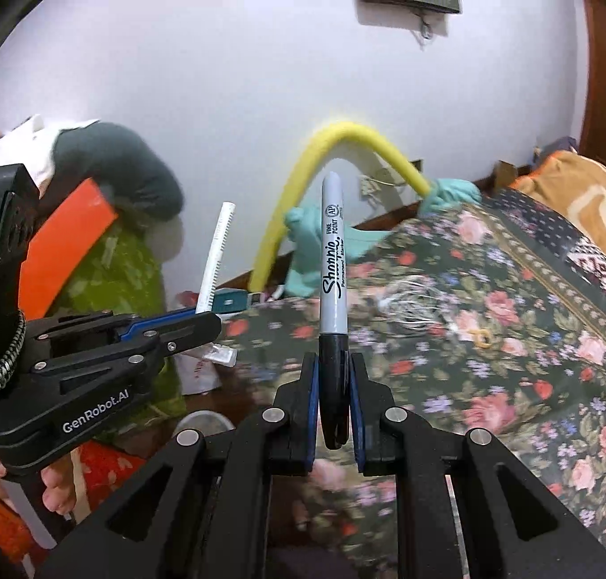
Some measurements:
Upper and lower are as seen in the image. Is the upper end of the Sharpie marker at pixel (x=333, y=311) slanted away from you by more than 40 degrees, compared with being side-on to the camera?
no
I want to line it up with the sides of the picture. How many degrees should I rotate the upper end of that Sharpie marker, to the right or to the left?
turn it right by 1 degree
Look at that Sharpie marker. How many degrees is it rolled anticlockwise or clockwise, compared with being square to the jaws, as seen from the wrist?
0 degrees
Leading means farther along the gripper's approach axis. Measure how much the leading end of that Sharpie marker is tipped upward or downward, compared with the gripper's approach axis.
up by 48 degrees
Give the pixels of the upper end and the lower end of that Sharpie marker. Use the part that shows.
(x=331, y=172) and (x=334, y=449)
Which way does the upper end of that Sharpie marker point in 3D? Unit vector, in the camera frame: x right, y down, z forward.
(0.04, -0.88, 0.47)
